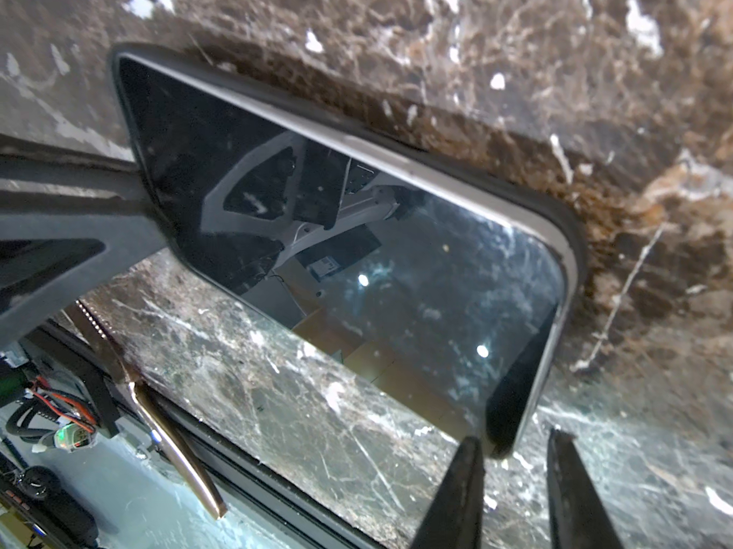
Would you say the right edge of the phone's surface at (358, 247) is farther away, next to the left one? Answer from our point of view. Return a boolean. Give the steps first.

Normal (right, down, forward): [-0.65, 0.47, -0.60]
Result: false

